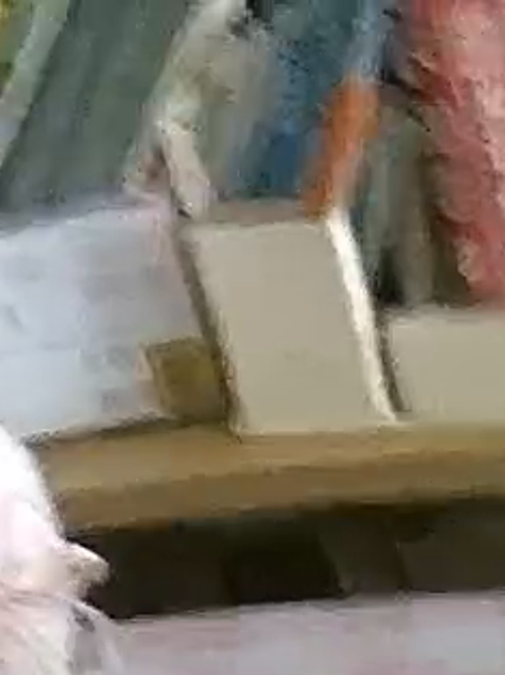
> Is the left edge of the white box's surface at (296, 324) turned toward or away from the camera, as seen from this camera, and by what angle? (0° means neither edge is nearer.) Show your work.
Normal (right, down, forward): [-0.11, 0.17, -0.98]
Result: 5° away
